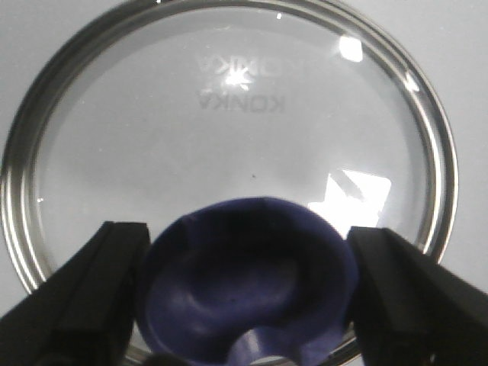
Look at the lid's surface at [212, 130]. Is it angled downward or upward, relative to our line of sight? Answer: down
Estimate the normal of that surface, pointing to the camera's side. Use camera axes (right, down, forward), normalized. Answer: x=0.06, y=0.33, z=-0.94
